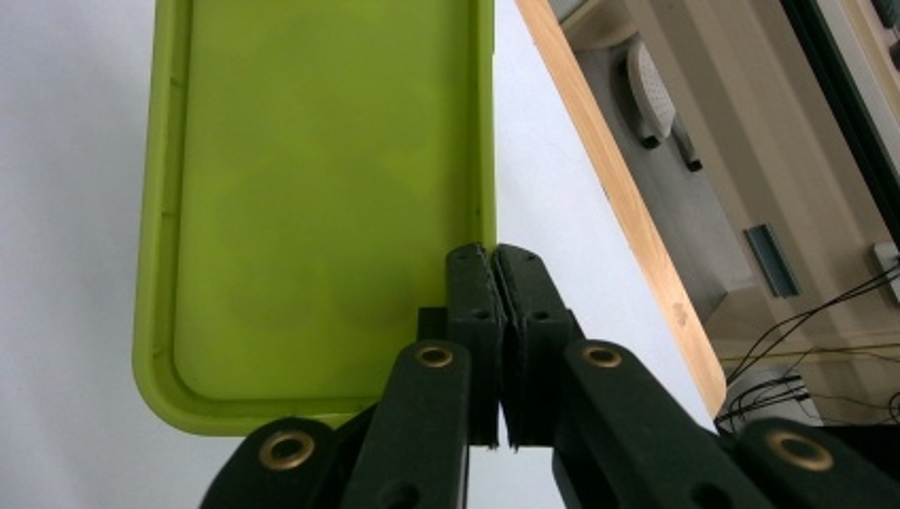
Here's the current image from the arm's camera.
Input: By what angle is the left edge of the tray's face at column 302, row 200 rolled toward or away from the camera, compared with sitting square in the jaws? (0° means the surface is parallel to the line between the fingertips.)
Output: 6 degrees toward
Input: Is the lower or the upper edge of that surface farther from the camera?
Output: upper
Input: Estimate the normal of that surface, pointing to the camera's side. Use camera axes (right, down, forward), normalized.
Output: x=0.11, y=-0.08, z=-0.99
